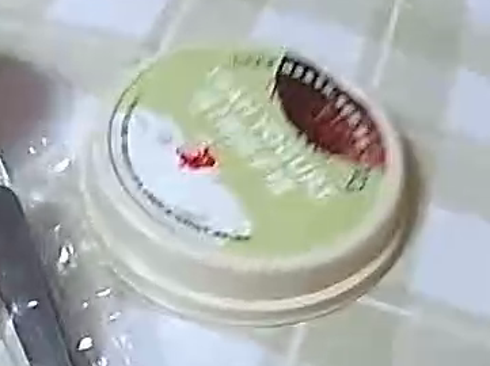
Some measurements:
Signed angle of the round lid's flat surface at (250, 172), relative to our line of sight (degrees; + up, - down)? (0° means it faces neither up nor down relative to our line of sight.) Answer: 39
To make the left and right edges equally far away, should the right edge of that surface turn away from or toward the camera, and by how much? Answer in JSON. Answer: {"turn": "toward", "degrees": 7}
